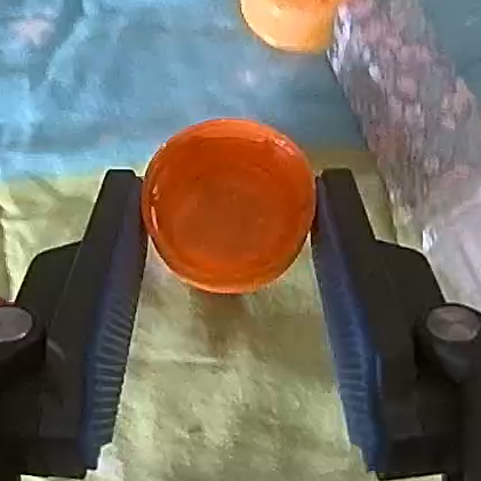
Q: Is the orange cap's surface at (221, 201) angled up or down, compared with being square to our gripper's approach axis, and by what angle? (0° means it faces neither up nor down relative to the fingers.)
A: Up by 28 degrees
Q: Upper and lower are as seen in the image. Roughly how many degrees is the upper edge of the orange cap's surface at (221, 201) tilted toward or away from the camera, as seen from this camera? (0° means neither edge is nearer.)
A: Toward by 3 degrees
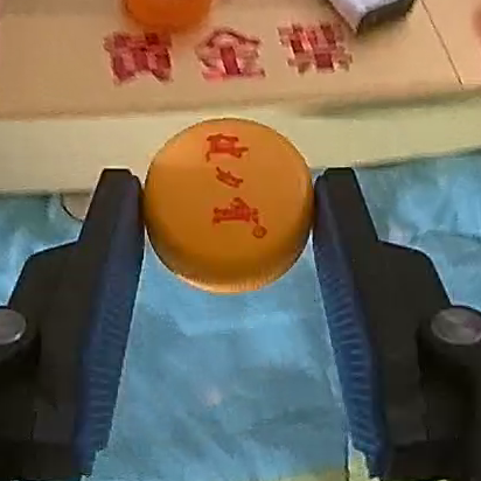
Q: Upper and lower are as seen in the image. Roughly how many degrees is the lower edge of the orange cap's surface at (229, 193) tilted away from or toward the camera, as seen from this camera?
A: Toward by 23 degrees
